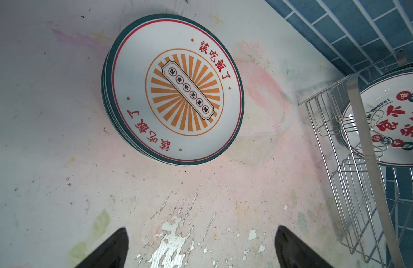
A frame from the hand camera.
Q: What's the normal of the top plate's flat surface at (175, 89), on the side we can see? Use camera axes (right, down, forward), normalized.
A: [0.46, -0.12, -0.88]
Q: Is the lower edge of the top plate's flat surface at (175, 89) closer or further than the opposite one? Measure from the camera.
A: closer
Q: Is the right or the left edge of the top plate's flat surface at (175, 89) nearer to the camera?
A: left
